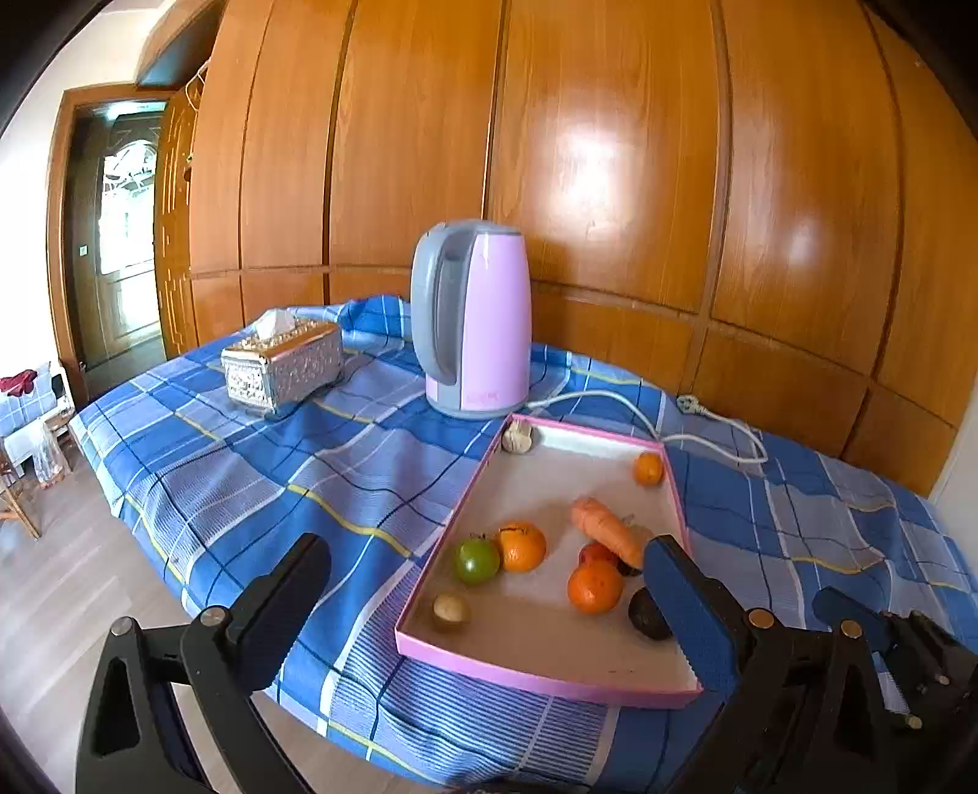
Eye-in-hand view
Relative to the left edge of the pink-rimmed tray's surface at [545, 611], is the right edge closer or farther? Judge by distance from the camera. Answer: farther
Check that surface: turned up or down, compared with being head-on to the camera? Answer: up
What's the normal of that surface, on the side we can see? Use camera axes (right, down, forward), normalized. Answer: [0.09, -0.91, -0.42]
